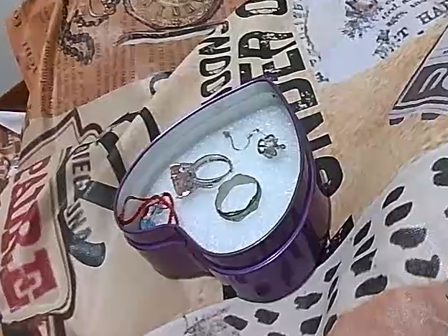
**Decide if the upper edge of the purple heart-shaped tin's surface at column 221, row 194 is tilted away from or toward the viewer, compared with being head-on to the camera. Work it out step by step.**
Normal (right, down, forward): x=-0.39, y=-0.67, z=-0.63
Result: away

